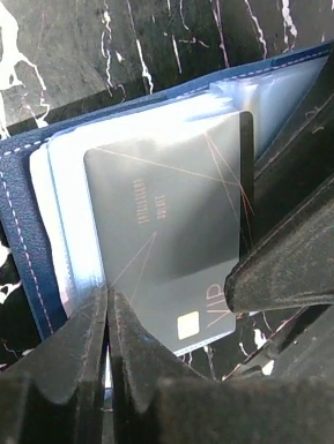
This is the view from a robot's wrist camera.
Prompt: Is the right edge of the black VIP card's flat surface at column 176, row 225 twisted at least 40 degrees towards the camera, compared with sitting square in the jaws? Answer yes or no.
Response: no

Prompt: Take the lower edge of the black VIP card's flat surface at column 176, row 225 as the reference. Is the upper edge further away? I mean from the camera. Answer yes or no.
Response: no

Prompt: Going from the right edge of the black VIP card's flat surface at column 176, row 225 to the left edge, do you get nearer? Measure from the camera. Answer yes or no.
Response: yes

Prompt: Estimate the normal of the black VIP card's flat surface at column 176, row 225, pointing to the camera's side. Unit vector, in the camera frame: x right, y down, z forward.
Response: (0.44, 0.39, -0.81)

